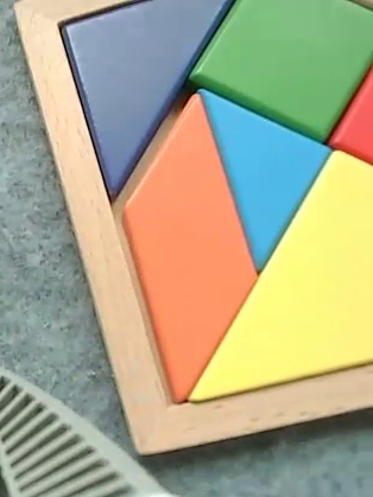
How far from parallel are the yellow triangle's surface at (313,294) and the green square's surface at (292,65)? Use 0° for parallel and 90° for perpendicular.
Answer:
2 deg.
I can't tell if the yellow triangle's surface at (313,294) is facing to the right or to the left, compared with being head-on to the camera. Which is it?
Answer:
To the right.
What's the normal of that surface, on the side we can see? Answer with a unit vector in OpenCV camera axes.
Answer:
[0.21, -0.19, -0.96]
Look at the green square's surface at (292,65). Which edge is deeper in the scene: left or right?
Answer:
The right edge.
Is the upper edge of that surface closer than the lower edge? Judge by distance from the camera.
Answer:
No.
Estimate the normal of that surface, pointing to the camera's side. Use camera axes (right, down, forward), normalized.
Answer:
[0.19, -0.21, -0.96]
